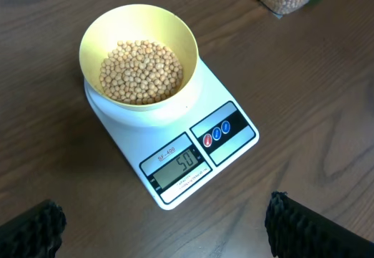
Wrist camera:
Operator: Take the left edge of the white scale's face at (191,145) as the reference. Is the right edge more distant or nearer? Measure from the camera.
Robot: more distant
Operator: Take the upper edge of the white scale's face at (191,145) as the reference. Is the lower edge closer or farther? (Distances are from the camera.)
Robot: closer
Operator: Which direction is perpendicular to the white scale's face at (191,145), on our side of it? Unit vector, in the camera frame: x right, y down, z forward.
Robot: x=0.24, y=-0.23, z=-0.94
